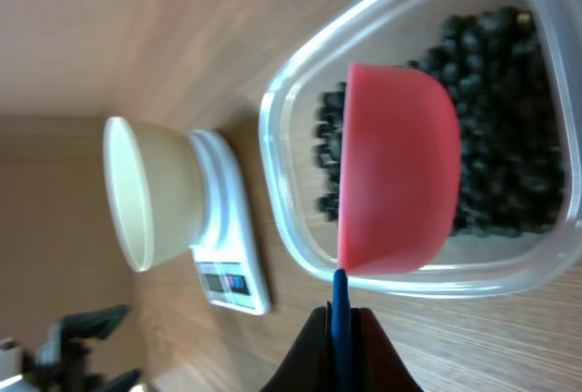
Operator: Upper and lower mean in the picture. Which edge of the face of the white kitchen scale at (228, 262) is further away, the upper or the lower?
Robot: lower
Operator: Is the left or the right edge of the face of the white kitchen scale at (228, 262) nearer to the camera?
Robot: right
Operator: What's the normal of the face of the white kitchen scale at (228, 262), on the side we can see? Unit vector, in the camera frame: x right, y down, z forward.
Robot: (-0.80, 0.24, -0.55)
